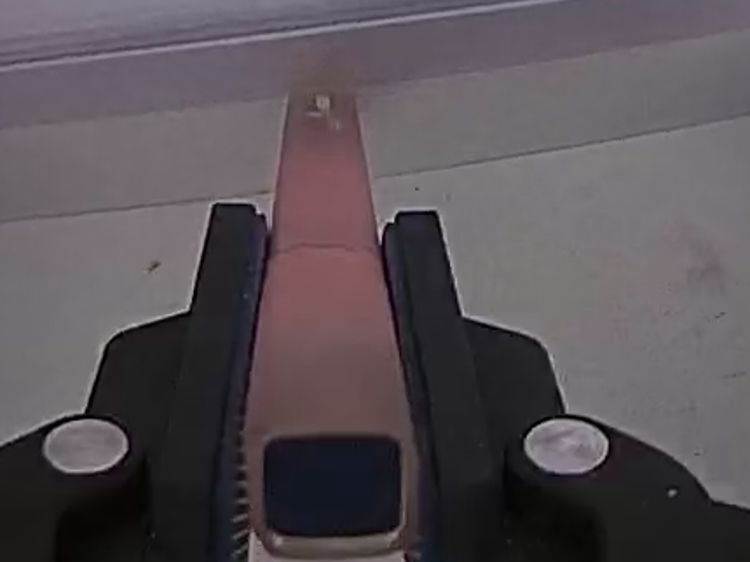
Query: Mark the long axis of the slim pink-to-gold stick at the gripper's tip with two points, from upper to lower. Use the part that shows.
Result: <325, 94> and <326, 556>
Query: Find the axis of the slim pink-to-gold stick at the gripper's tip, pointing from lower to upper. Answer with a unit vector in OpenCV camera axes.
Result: (-0.04, -0.52, 0.86)
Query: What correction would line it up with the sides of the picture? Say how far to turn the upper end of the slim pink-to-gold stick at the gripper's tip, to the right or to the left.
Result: 0 degrees
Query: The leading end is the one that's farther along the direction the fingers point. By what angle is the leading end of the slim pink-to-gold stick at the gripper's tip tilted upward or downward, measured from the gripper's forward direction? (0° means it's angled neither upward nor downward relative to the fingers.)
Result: 1 degree down
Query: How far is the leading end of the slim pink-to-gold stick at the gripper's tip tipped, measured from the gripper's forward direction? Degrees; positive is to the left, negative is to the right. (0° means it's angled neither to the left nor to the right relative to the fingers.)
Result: -1
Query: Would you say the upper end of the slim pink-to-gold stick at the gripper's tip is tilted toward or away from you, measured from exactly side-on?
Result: away
